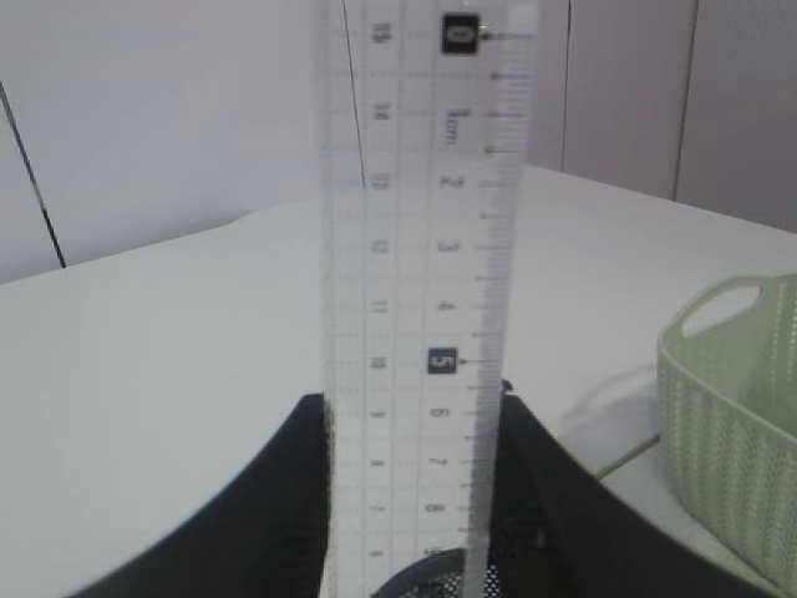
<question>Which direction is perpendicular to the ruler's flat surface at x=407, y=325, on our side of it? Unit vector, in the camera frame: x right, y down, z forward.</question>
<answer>(-0.09, 0.41, -0.91)</answer>
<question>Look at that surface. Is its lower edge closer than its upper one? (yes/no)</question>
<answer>no</answer>
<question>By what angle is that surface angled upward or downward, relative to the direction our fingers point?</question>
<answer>downward by 1 degree</answer>
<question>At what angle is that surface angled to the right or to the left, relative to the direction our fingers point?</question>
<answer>to the left by 5 degrees</answer>
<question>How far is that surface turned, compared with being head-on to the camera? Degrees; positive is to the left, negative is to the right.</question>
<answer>5</answer>
